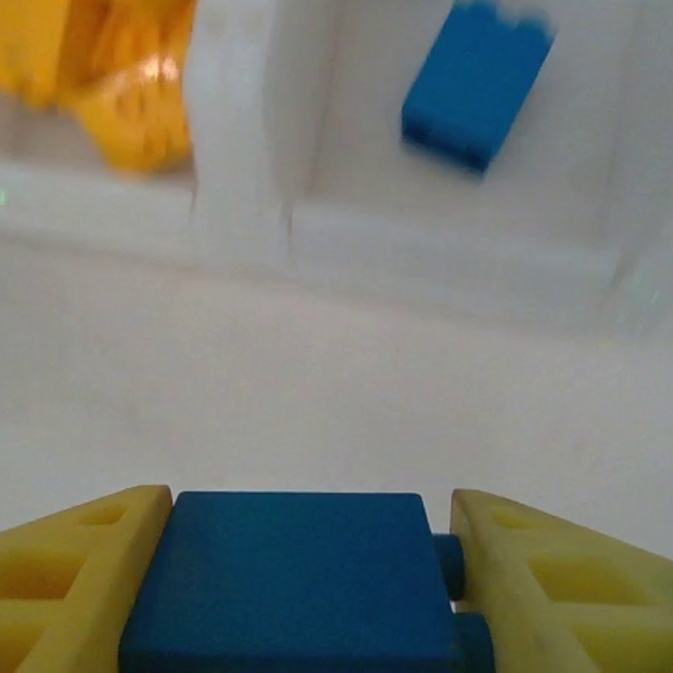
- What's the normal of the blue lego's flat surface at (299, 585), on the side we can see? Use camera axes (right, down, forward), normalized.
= x=0.00, y=-0.90, z=-0.43
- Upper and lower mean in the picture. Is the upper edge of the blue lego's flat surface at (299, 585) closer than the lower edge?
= No
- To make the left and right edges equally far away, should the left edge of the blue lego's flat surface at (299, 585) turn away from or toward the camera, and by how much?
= Turn it 2° toward the camera
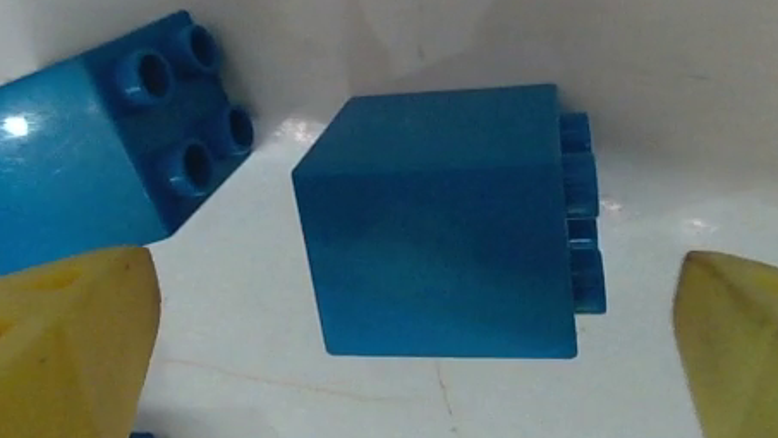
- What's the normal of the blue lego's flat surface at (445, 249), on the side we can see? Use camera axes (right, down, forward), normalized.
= x=-0.22, y=0.47, z=-0.85
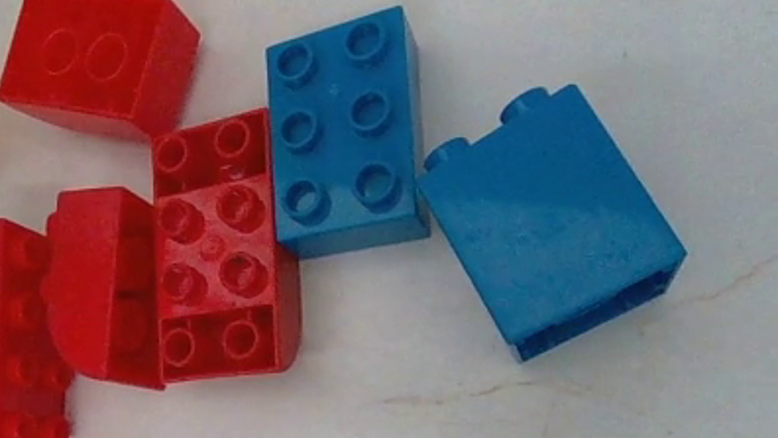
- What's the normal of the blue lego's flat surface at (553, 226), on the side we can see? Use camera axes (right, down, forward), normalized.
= x=-0.20, y=-0.28, z=-0.94
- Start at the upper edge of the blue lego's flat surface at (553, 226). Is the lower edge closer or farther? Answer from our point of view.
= Closer
